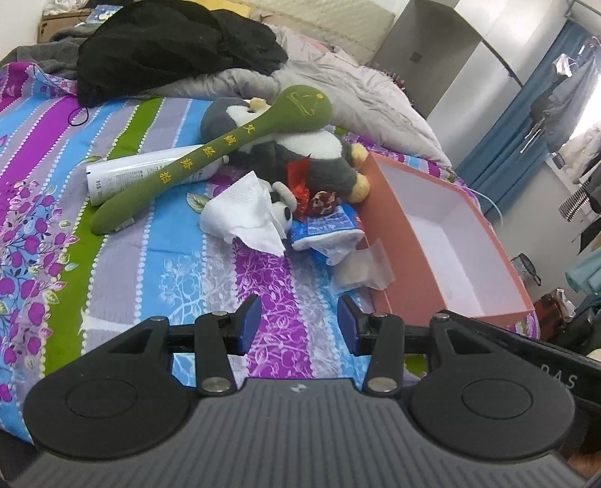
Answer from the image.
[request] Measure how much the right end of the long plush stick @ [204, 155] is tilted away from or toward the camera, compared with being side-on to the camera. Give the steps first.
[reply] Ends: right [327, 97]; left [90, 229]
Axis, left to right (right, down, forward): [0.71, -0.57, 0.42]
Result: away by 23 deg
